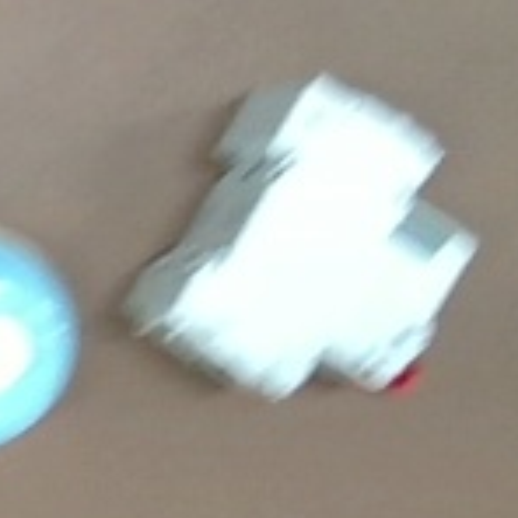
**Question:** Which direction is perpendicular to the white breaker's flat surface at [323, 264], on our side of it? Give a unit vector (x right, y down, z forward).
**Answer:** x=0.44, y=0.05, z=-0.90

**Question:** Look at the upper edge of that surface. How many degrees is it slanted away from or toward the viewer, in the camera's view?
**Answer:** Toward the viewer by 4°.

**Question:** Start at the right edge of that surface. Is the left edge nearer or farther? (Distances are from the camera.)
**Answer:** Nearer.

